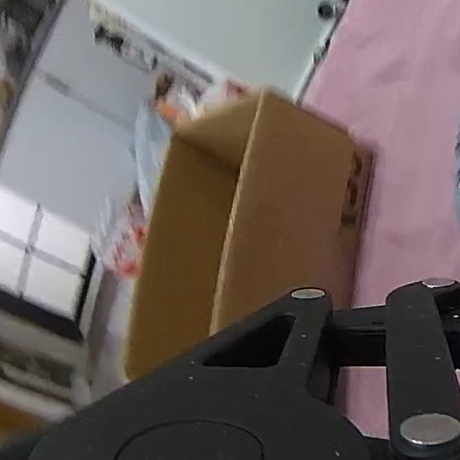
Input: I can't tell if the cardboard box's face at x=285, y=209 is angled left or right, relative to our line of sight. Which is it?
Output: right
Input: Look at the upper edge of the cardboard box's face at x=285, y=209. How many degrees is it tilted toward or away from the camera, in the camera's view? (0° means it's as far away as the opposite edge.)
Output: 7° away from the camera
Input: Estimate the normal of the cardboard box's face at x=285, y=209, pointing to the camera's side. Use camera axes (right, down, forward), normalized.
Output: x=0.42, y=-0.08, z=-0.90
